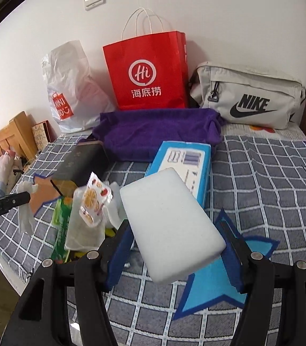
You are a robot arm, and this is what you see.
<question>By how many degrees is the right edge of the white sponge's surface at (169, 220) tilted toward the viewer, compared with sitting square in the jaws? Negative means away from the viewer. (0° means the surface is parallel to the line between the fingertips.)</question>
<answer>9</answer>
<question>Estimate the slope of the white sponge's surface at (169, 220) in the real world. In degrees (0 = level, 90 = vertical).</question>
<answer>4°</answer>
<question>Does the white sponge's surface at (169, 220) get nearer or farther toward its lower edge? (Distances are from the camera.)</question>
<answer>nearer</answer>
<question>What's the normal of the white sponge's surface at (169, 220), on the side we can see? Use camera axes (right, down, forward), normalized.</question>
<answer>x=-0.24, y=-0.70, z=-0.67</answer>
